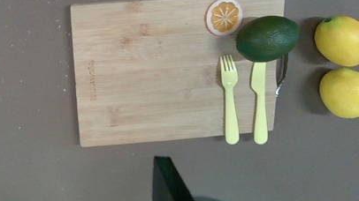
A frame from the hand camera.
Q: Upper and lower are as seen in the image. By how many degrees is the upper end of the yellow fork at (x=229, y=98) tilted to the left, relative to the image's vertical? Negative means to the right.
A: 3
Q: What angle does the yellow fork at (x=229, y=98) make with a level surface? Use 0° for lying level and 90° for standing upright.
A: 3°
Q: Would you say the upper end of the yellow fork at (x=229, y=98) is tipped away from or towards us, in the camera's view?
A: towards
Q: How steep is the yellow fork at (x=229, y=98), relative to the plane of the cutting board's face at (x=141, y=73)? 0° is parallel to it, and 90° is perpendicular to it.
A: 3°
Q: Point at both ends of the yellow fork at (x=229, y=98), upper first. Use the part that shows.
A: (x=227, y=55) and (x=232, y=144)
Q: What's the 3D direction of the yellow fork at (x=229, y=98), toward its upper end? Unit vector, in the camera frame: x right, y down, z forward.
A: x=-0.08, y=-0.87, z=-0.49
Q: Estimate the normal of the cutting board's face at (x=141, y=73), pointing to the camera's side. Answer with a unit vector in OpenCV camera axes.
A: x=0.30, y=0.40, z=-0.87
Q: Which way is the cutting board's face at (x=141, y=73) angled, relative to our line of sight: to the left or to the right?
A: right
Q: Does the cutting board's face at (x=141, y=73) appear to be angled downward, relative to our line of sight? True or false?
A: true
